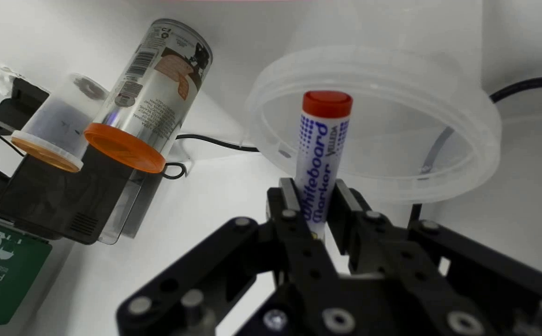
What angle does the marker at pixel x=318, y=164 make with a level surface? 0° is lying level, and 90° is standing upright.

30 degrees

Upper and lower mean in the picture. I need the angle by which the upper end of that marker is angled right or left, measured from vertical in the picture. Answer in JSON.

{"direction": "right", "degrees": 7}

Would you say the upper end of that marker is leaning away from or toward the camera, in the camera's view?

Toward

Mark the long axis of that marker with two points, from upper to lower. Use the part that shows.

x=327, y=90 and x=309, y=237

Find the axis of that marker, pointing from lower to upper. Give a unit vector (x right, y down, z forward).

[0.01, -0.81, -0.58]

